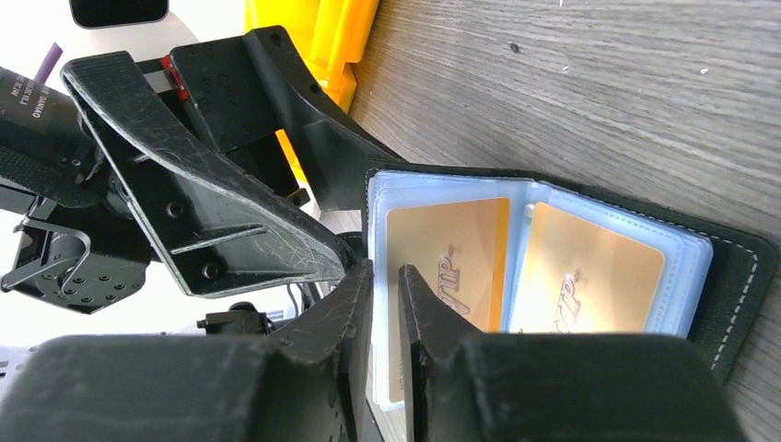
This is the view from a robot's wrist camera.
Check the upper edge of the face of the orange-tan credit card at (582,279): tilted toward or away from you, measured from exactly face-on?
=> Toward me.
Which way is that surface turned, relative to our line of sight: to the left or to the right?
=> To the left.
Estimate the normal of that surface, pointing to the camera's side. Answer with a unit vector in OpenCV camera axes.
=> (-0.90, 0.12, -0.43)
